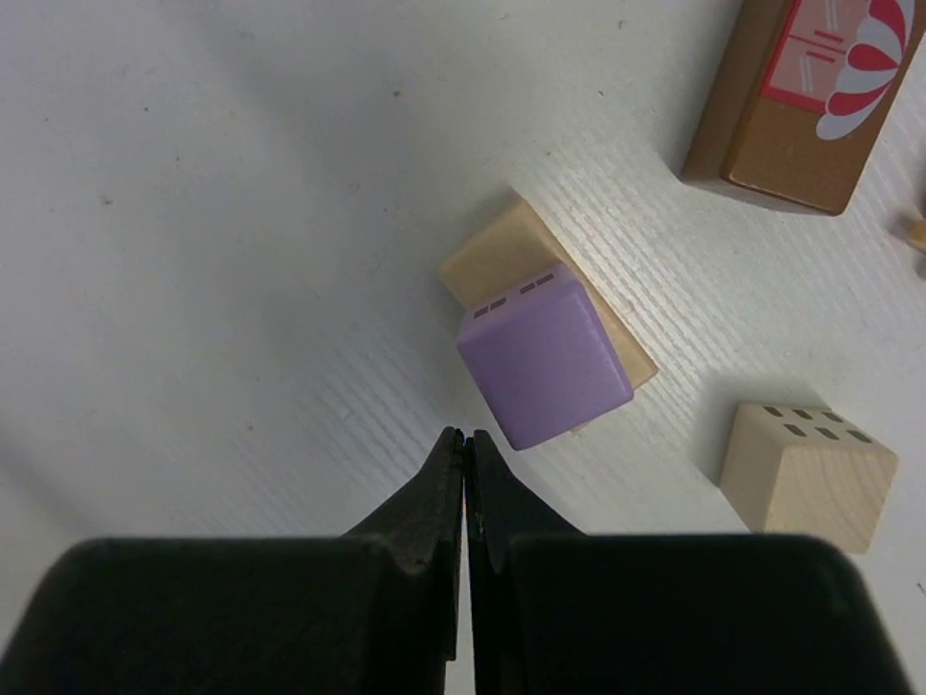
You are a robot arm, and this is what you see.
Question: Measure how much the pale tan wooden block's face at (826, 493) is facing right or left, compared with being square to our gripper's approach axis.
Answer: Left by 2 deg.

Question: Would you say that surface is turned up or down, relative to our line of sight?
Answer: Down.

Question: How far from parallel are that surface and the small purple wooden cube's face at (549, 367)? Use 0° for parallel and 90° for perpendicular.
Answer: 4 deg.

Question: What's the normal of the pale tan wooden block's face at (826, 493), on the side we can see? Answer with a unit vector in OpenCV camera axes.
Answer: x=-0.04, y=0.25, z=-0.97

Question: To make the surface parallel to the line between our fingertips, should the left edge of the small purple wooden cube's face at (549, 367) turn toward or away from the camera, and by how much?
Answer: Turn it toward the camera by 5 deg.

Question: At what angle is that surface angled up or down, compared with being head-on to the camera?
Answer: Down by 19 deg.

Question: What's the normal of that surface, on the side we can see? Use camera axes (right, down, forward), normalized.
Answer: x=-0.09, y=0.29, z=-0.95

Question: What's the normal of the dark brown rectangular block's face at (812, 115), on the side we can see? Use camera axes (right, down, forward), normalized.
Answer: x=-0.05, y=0.27, z=-0.96

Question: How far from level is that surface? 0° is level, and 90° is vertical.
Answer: 0 deg.

